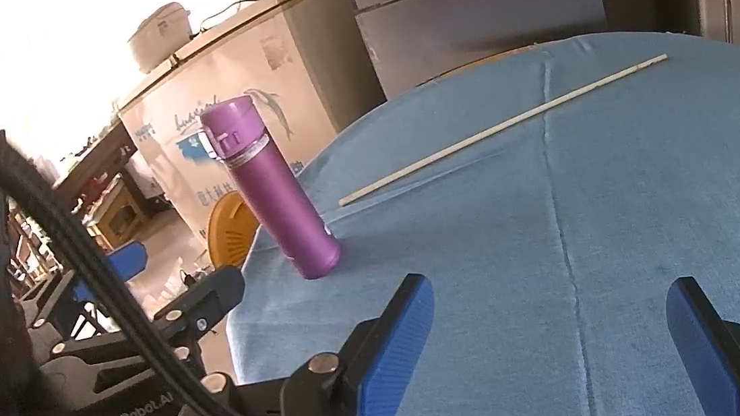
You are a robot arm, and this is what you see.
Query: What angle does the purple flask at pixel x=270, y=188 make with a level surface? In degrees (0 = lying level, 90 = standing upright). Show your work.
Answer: Ends: upper x=219, y=100; lower x=330, y=271
Axis, lower to upper (right, down, forward): (-0.44, -0.73, -0.52)
Up: (-0.44, -0.73, -0.52)
Result: 90 deg
